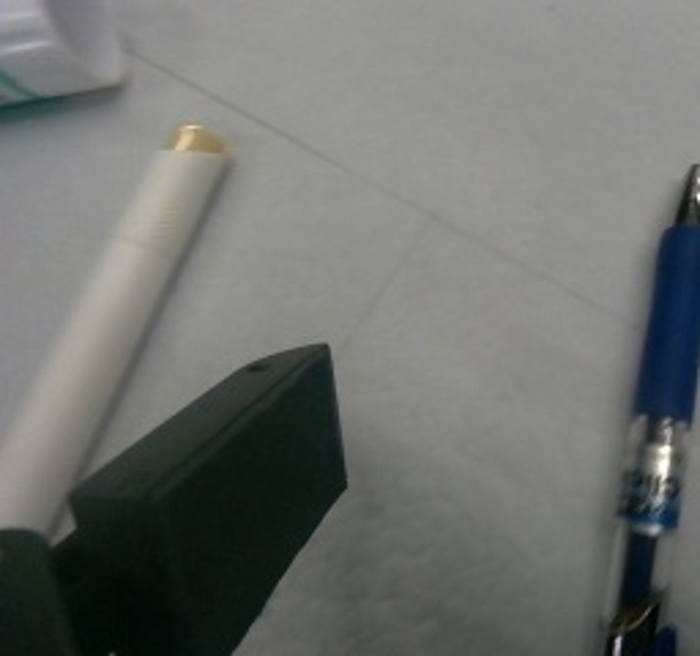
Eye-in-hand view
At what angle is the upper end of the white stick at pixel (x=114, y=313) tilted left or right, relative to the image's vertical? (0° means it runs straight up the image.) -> 25° right
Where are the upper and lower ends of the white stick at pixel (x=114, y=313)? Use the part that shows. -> (x=200, y=128) and (x=13, y=528)
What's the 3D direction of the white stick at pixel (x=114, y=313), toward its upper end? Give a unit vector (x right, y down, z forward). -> x=0.33, y=-0.94, z=0.10
